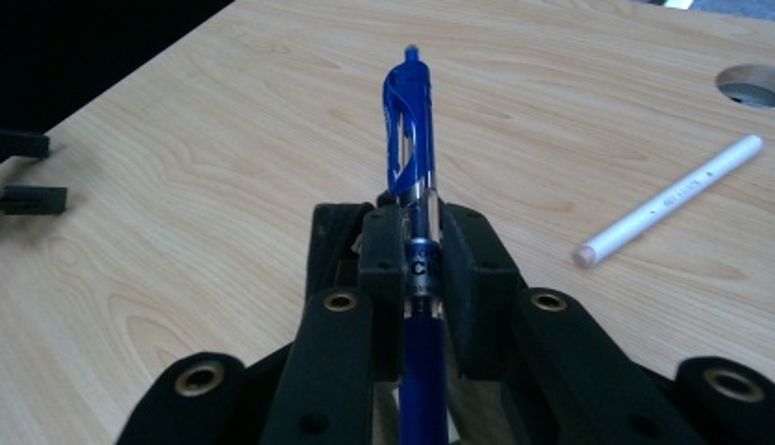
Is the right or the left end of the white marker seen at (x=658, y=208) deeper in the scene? Right
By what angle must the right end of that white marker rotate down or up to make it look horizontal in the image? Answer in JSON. {"turn": "down", "degrees": 33}
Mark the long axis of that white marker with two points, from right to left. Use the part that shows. (x=762, y=140) and (x=577, y=262)
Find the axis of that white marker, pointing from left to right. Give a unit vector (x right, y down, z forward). x=0.85, y=-0.49, z=0.18
